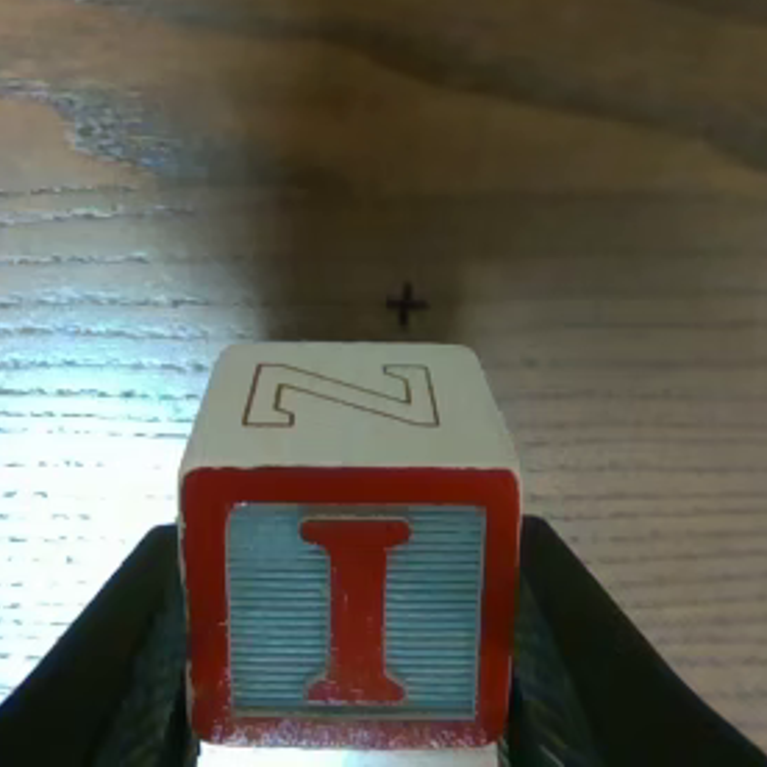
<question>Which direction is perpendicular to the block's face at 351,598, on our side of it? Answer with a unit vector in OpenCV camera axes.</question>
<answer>(0.05, 0.33, -0.94)</answer>
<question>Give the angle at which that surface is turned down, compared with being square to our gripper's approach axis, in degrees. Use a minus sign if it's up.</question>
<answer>-13</answer>
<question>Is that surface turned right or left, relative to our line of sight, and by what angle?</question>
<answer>Right by 1 deg</answer>
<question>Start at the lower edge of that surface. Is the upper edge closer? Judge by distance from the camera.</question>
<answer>Yes</answer>
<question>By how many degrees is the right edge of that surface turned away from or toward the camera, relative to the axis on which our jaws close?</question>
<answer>0 deg</answer>
